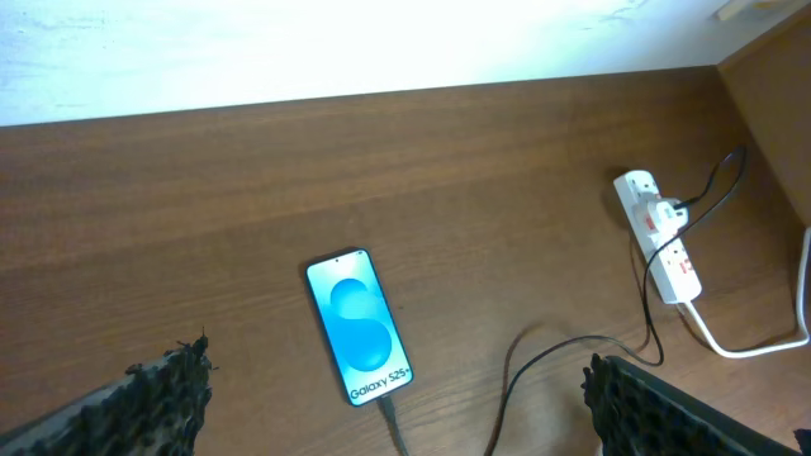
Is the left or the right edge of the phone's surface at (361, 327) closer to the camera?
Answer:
The left edge
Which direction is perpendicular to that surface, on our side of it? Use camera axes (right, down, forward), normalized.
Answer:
x=0.29, y=-0.29, z=-0.91
